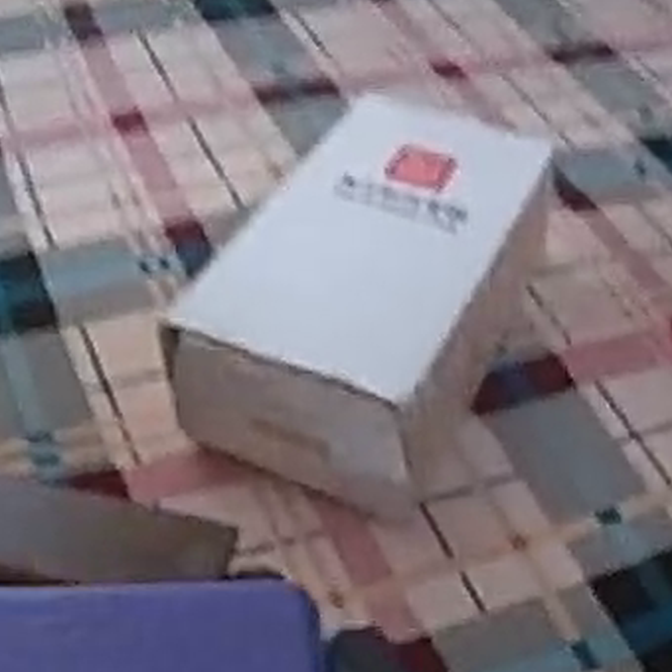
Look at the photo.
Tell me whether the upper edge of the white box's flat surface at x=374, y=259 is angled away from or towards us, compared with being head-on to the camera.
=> Away from us
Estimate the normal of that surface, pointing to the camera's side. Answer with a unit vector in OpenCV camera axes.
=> [0.06, -0.72, -0.69]
